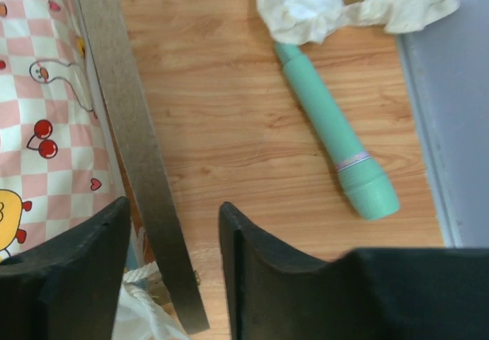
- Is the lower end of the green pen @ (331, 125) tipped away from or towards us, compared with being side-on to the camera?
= Towards
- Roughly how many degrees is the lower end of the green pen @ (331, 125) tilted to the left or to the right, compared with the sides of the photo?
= Right by 30 degrees
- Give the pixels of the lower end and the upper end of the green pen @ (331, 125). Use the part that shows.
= (384, 216) and (281, 40)
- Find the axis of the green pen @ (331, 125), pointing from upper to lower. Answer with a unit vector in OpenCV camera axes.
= (0.41, 0.89, -0.21)
